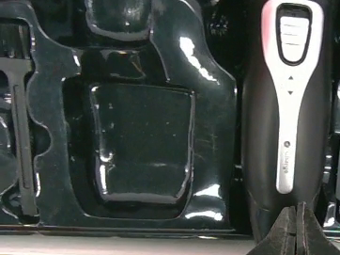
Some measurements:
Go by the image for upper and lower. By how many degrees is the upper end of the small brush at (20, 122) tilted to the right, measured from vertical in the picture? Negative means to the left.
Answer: -5
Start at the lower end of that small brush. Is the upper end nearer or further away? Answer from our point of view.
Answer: nearer
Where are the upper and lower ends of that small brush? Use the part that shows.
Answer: (12, 21) and (28, 216)
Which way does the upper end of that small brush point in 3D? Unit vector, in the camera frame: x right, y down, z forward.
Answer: [0.04, -0.98, -0.19]
